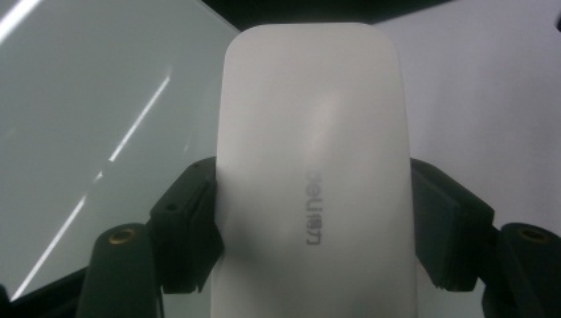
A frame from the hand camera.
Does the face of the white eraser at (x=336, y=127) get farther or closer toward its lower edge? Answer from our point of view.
closer
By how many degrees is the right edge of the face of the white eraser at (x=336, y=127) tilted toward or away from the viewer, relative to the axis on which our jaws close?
toward the viewer by 4°
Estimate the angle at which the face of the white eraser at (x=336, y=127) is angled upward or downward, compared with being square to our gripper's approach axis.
upward by 28°
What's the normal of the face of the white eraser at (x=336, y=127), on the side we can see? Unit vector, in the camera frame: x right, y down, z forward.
[-0.07, -0.19, -0.98]
